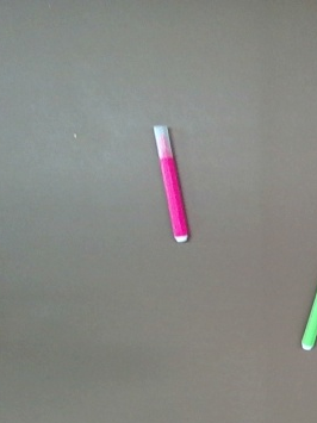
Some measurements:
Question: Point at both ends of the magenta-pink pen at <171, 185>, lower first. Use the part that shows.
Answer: <182, 242> and <160, 125>

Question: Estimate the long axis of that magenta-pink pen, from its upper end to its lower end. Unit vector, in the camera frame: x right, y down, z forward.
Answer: x=0.16, y=0.99, z=-0.01

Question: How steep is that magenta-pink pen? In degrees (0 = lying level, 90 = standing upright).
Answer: 1°

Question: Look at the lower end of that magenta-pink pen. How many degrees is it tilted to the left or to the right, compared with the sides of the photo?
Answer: 11° to the right

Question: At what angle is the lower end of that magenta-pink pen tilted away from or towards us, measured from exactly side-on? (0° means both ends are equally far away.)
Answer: 3° towards us

